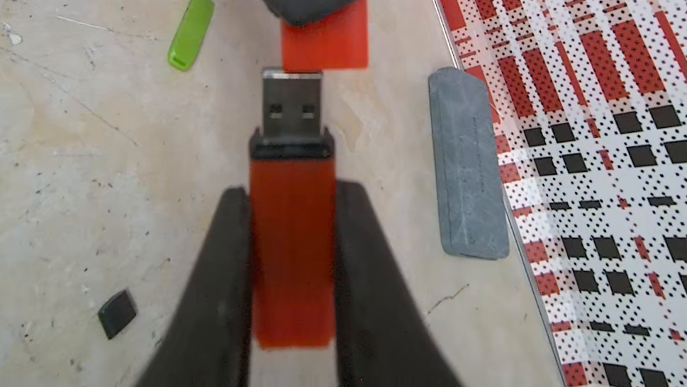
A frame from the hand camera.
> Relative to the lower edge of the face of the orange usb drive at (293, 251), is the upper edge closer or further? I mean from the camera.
Closer.
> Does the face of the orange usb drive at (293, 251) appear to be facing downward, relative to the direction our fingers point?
Nope.
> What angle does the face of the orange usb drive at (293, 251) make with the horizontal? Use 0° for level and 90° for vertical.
47°.
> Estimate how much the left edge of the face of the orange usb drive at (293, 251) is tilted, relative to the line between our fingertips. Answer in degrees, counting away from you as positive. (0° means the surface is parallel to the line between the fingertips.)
0
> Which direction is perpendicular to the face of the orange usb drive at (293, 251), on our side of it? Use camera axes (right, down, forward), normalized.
(0.09, 0.41, -0.91)
